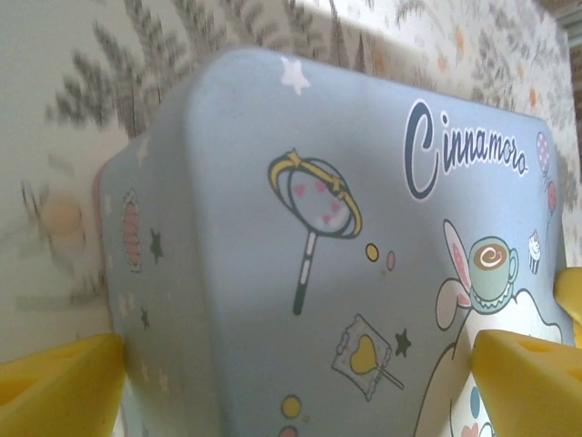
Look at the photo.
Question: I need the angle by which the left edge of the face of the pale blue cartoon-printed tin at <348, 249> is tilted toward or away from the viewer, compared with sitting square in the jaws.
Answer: Toward the viewer by 38°

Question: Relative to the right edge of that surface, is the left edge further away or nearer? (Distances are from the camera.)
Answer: Nearer

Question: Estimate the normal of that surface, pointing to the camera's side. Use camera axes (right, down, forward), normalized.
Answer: x=0.59, y=-0.01, z=-0.80

